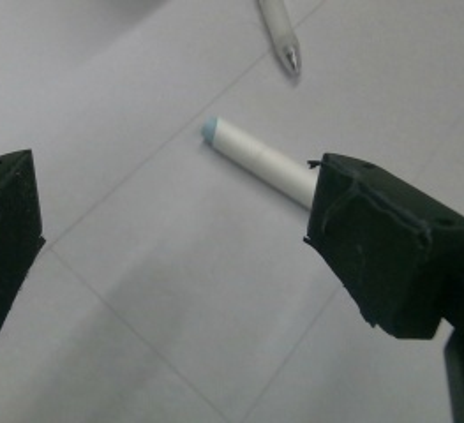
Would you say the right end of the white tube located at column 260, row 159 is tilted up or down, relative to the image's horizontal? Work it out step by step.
Ends: right column 320, row 194; left column 204, row 125
Result: Down.
